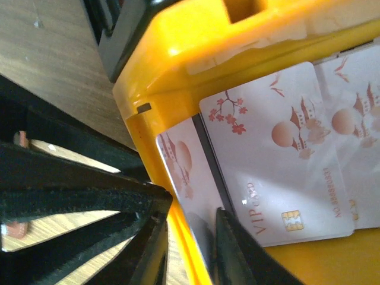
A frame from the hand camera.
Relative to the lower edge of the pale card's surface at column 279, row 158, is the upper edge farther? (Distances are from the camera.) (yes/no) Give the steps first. Normal (right, down, forward): [-0.12, 0.35, -0.93]
Result: no
